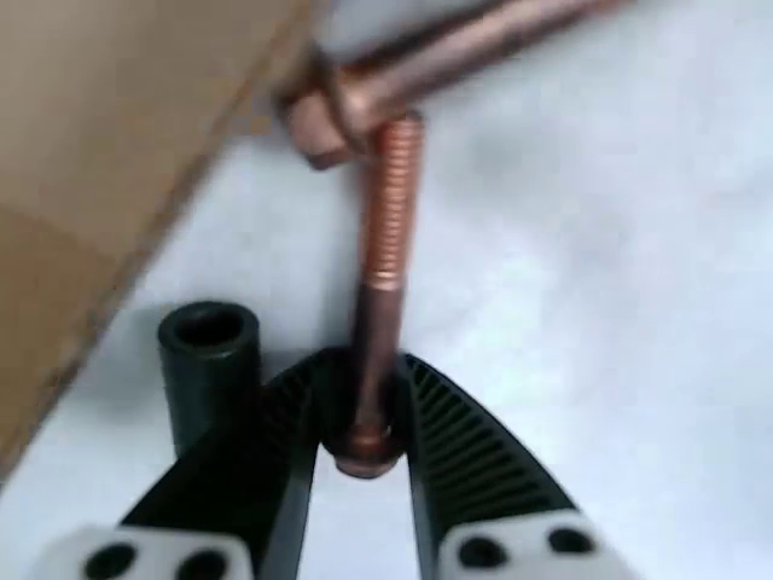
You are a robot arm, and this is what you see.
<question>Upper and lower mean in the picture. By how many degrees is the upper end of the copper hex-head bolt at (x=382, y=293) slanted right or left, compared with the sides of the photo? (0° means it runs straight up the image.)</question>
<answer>right by 6°</answer>
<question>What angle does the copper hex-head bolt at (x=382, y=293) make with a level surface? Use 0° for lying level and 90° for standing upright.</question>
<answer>12°</answer>
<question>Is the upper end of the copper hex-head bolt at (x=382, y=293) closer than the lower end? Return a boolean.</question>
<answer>true</answer>
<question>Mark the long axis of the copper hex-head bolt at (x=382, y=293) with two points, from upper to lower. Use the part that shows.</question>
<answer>(x=403, y=111) and (x=362, y=477)</answer>
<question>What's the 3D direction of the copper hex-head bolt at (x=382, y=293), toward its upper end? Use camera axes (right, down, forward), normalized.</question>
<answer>(0.11, -0.94, -0.31)</answer>
